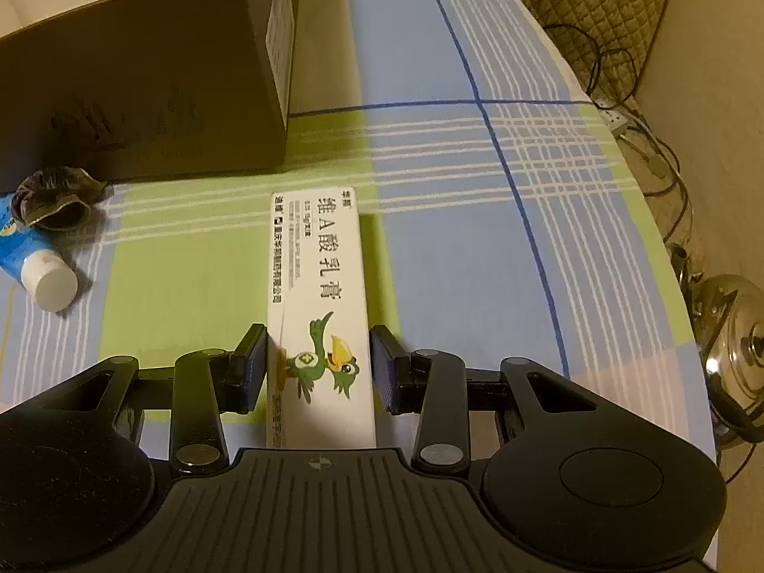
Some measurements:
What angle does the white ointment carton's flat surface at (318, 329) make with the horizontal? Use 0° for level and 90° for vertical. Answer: 4°
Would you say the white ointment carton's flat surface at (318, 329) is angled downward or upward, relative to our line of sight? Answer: up
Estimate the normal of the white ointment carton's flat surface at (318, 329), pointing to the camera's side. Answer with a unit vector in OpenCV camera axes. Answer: [0.06, -0.43, -0.90]
